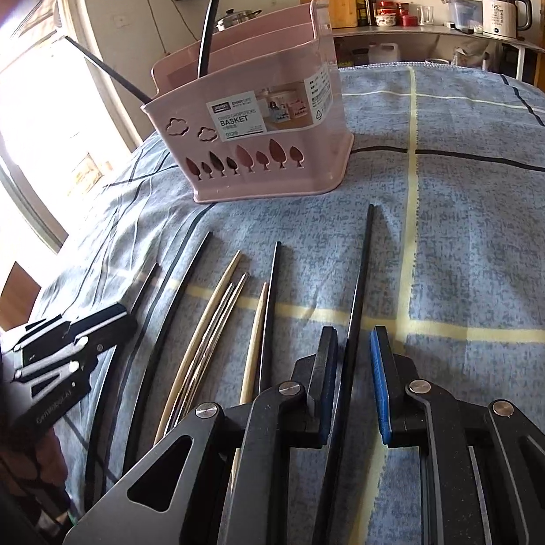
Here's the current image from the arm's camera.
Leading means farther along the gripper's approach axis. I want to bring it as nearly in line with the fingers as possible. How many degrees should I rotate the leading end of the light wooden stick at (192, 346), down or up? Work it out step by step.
Ends: upper (241, 251); lower (156, 445)
Axis, lower to upper (right, down, forward): x=0.41, y=-0.83, z=0.38
Fingers: x=0.27, y=-0.27, z=0.92
Result: turn it 44° down

